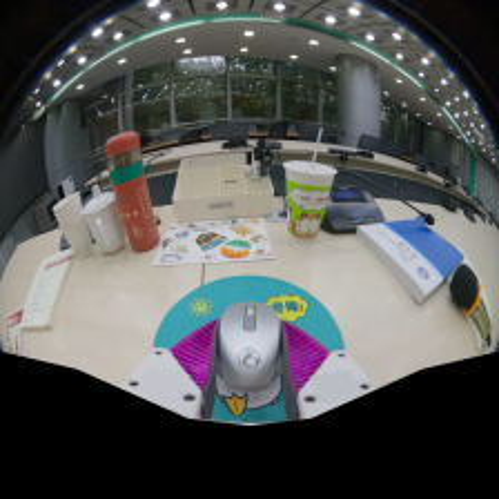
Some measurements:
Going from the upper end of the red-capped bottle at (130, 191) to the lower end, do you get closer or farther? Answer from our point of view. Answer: farther
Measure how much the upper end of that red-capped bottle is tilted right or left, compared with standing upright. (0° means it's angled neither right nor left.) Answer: 1° right
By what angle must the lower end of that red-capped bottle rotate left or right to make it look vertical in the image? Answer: turn it 13° left
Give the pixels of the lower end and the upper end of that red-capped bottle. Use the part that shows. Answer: (147, 249) and (121, 133)
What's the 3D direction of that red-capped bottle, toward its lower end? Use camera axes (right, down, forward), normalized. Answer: x=0.03, y=0.83, z=0.56
